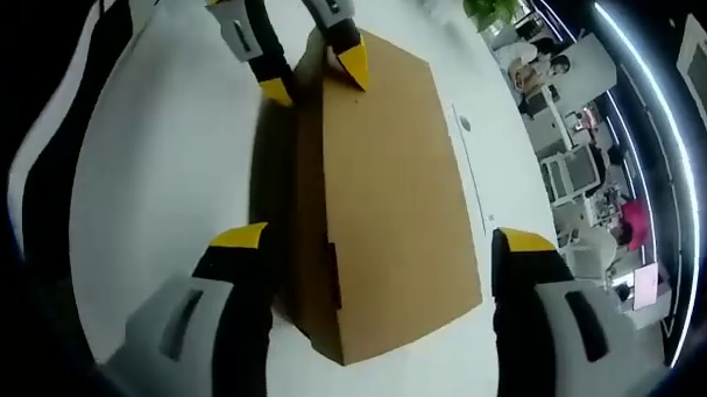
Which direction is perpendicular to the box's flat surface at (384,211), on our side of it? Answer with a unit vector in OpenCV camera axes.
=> [0.50, -0.24, -0.83]
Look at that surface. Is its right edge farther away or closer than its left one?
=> farther away
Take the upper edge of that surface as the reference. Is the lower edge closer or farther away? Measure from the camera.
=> closer
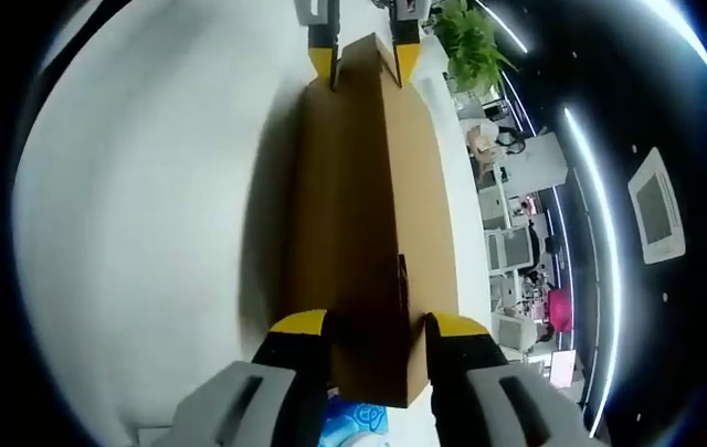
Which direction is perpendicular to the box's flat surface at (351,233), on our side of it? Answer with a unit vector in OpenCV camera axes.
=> [-0.63, -0.21, -0.75]
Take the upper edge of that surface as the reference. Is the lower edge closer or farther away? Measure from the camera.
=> closer
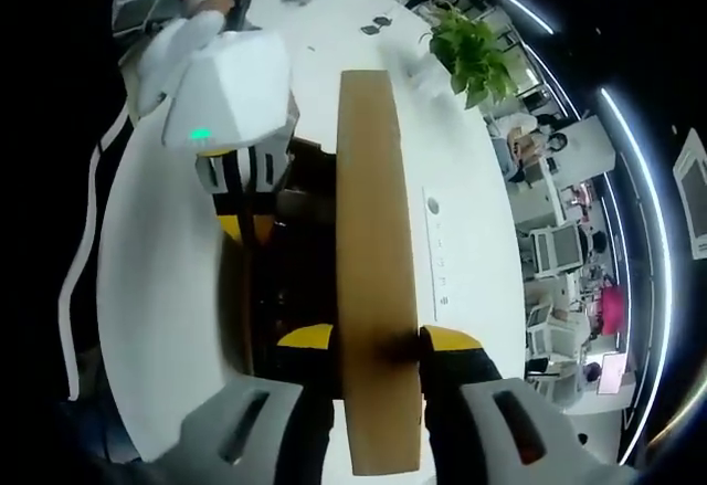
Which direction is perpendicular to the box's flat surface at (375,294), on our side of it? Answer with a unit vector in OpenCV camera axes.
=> [-0.05, -0.25, -0.97]
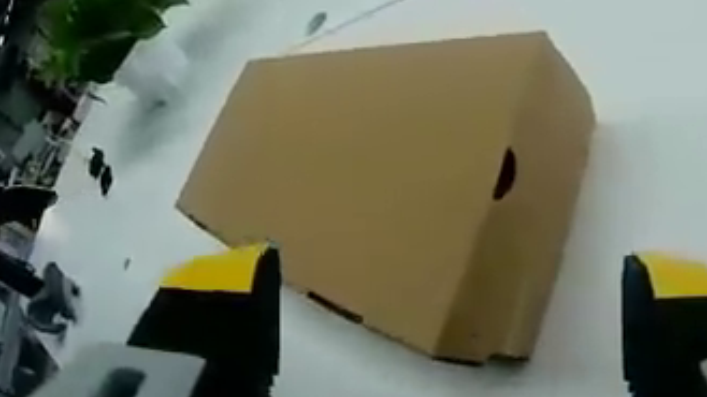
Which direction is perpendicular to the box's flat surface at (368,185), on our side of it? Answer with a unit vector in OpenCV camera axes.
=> [-0.66, -0.38, -0.65]
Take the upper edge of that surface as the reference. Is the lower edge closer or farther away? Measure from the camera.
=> closer
